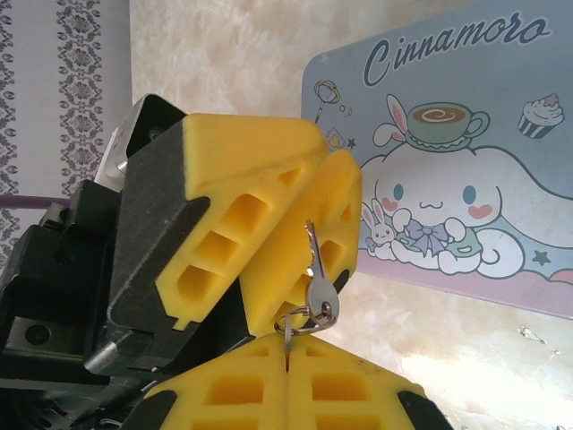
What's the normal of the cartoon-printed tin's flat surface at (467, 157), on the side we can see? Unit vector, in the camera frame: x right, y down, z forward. x=-0.73, y=0.04, z=-0.68
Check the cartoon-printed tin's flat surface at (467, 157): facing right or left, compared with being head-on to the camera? left
